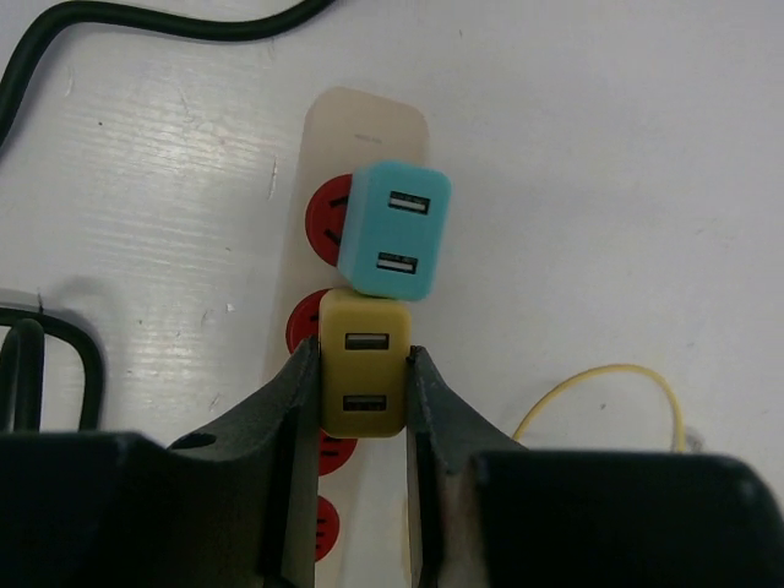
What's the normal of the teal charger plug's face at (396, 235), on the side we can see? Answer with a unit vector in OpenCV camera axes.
[0.15, 0.16, -0.98]
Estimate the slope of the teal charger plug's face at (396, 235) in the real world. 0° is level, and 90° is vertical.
6 deg
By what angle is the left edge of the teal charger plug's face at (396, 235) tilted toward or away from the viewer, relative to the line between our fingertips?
9 deg toward
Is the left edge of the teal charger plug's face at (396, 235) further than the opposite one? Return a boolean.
False
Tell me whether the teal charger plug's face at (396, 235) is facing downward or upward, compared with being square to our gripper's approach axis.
Up
